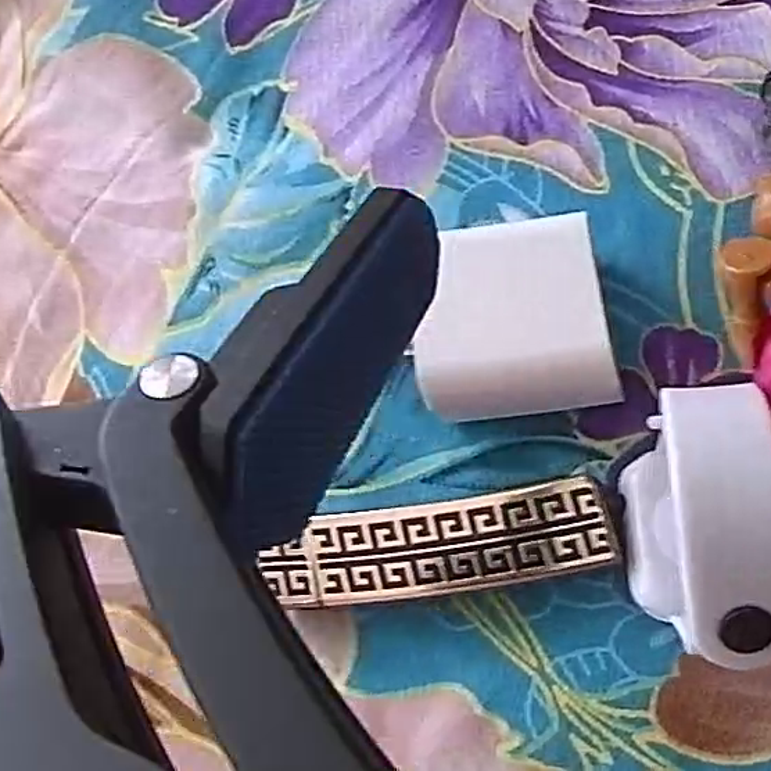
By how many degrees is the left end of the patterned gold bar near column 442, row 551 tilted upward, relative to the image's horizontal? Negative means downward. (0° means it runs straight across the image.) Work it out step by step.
Ends: left column 260, row 571; right column 623, row 513
Result: -9

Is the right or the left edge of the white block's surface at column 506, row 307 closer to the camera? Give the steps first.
Normal (right, down, forward): (-0.32, -0.26, -0.91)
Result: Right.

